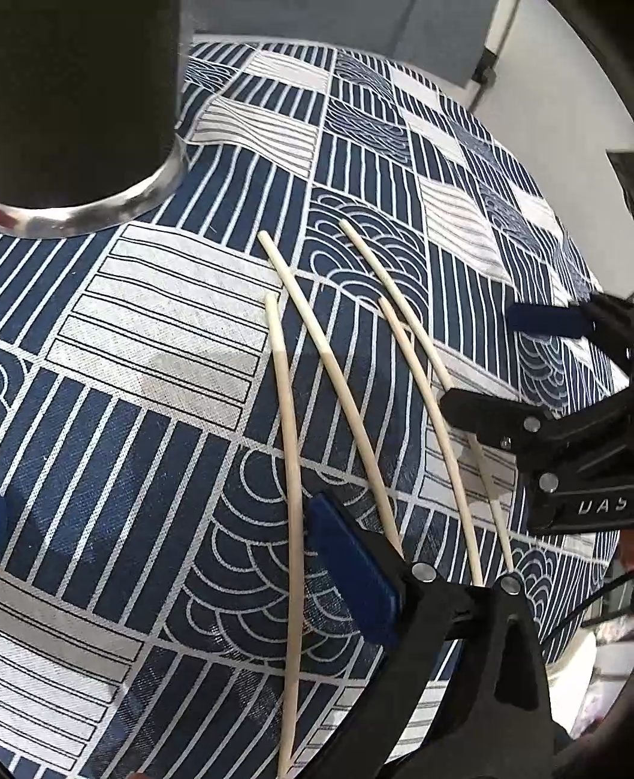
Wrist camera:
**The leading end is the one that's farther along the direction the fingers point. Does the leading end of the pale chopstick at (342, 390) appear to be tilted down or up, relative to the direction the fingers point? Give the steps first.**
Ends: upper (260, 232); lower (397, 558)
Axis, lower to upper (right, down, forward): [-0.40, -0.91, 0.15]
Fingers: [-0.43, -0.26, 0.87]
Result: Up.

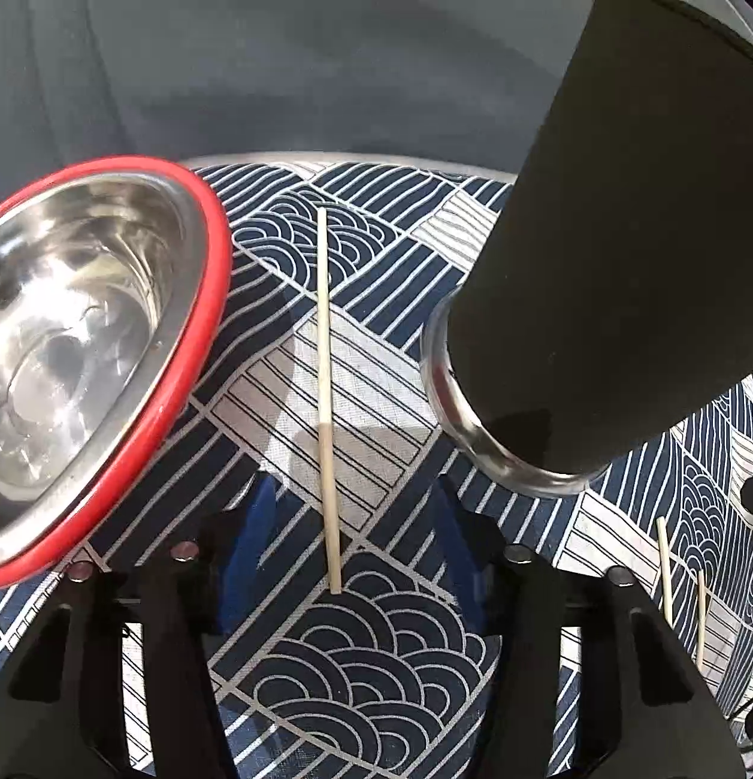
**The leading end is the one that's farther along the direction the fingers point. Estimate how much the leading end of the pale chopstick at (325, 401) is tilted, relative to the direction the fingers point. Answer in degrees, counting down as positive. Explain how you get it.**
Ends: upper (321, 207); lower (333, 594)
Axis, lower to upper (right, down, forward): [-0.09, -0.90, 0.43]
Fingers: [-0.08, -0.26, 0.96]
Result: -49

